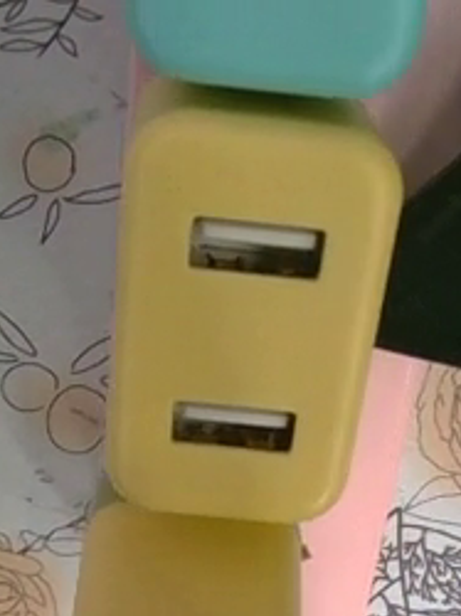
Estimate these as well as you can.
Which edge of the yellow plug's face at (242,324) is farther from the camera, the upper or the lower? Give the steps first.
Normal (right, down, forward): (-0.01, 0.30, -0.95)
Result: the lower edge

